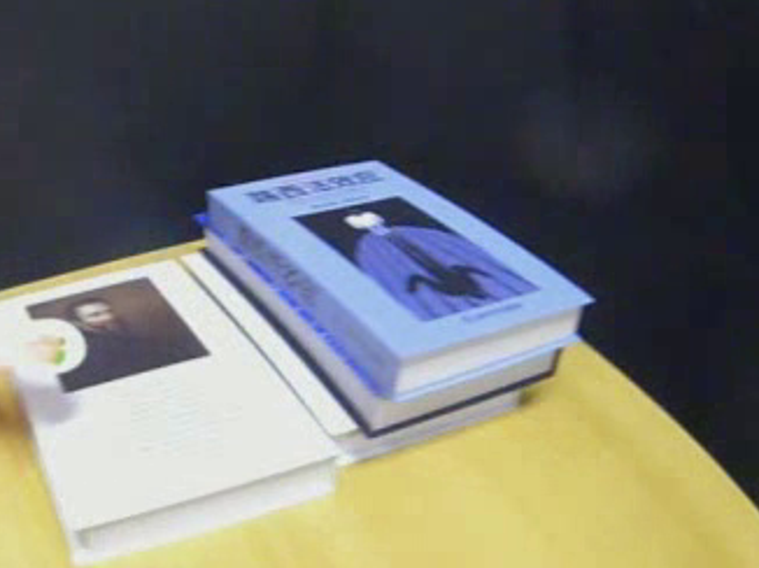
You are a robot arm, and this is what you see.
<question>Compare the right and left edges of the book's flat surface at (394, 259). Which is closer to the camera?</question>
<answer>the left edge</answer>
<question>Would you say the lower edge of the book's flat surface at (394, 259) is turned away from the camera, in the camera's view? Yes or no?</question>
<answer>no</answer>
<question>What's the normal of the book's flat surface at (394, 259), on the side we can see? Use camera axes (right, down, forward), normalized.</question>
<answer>x=0.10, y=-0.86, z=-0.50</answer>
